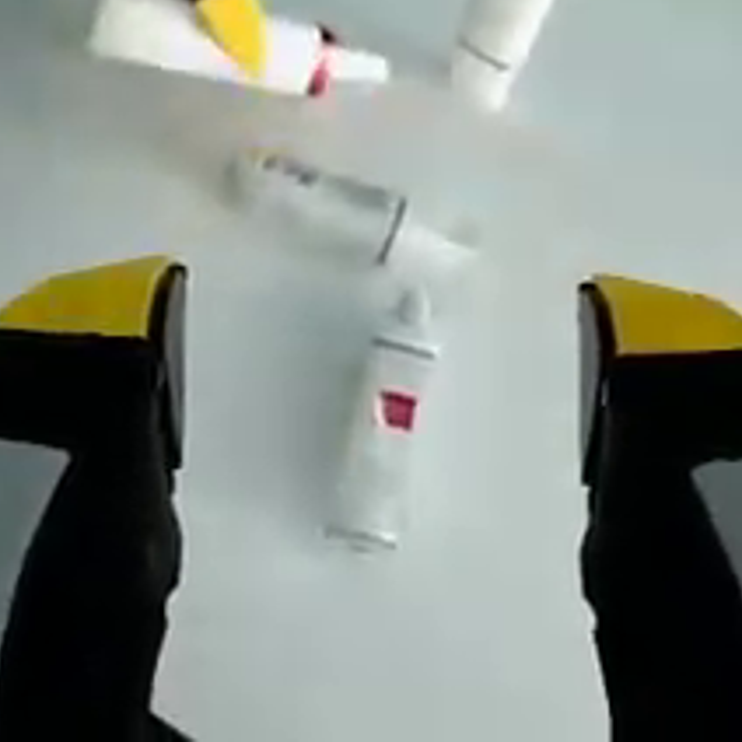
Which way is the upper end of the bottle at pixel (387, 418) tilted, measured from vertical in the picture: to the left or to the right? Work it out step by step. Ends: upper (414, 287); lower (358, 547)
Result: Right
